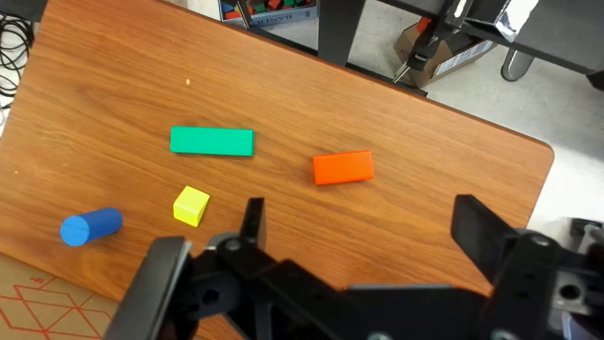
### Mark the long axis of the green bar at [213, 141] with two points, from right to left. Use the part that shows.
[253, 144] and [170, 139]

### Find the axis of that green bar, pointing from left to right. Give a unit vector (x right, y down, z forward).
(1.00, 0.07, -0.05)

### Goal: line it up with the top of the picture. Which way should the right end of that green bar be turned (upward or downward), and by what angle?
turn it up by 4°

